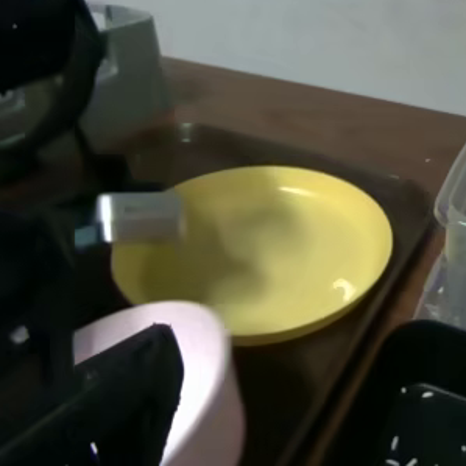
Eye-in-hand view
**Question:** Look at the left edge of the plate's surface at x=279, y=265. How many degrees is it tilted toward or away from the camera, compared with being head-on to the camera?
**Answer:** 8° away from the camera

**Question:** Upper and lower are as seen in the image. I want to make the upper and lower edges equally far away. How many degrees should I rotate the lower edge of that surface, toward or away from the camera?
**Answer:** turn it 48° away from the camera

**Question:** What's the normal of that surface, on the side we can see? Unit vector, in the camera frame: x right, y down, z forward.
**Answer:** x=-0.14, y=-0.78, z=-0.61

